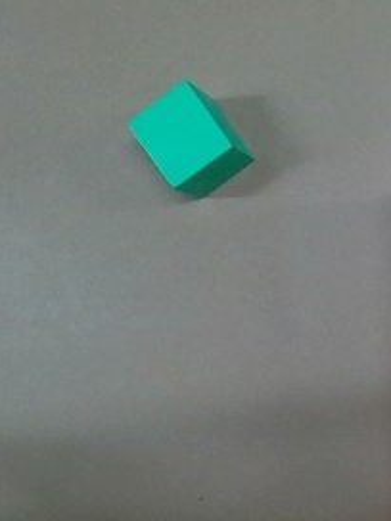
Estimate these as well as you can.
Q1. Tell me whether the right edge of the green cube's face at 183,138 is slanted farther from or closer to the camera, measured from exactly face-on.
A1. closer

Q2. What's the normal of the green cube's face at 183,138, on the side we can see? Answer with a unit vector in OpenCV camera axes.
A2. [-0.33, 0.03, -0.94]

